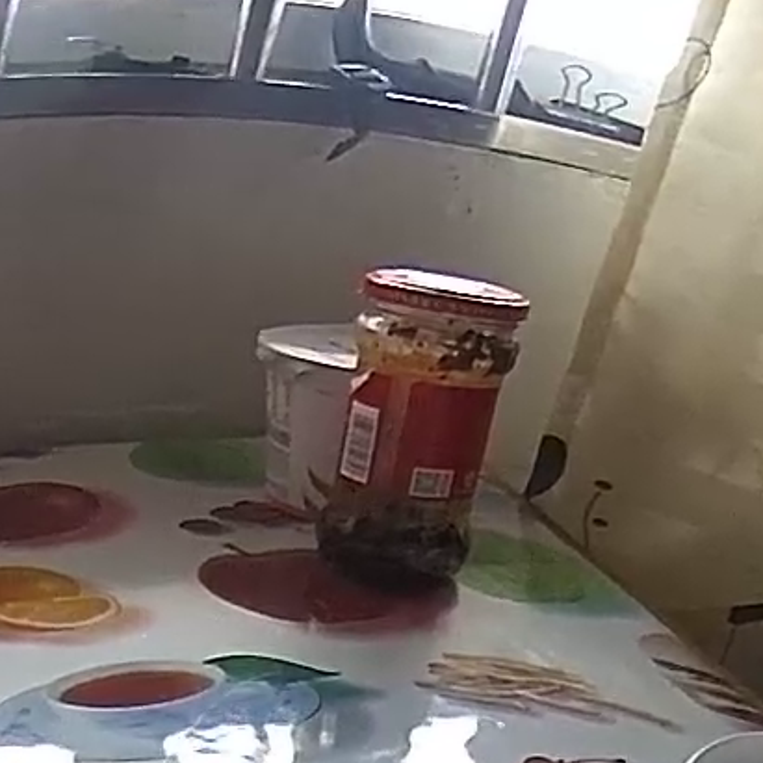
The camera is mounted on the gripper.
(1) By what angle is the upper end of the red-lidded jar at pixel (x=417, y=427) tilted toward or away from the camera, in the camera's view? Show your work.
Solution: Ends: upper (x=448, y=273); lower (x=389, y=584)
Axis, lower to upper (right, down, forward): (0.14, -0.97, -0.19)
Result: 13 degrees toward
